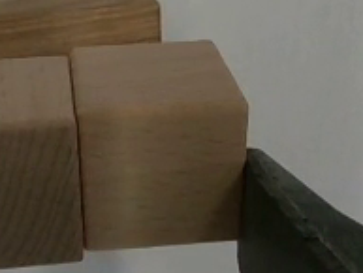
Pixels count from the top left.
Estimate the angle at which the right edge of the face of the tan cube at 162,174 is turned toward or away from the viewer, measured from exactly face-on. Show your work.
Normal (right, down, forward): (0.19, 0.41, -0.89)
Result: 11° away
